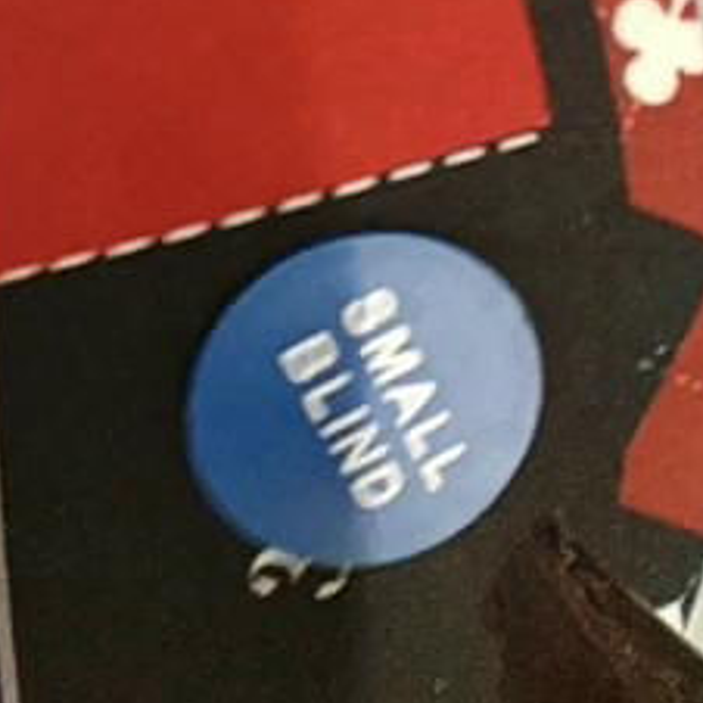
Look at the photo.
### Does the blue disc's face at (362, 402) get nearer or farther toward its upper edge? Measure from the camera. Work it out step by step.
Normal (right, down, forward): (0.17, 0.32, -0.93)
Result: nearer

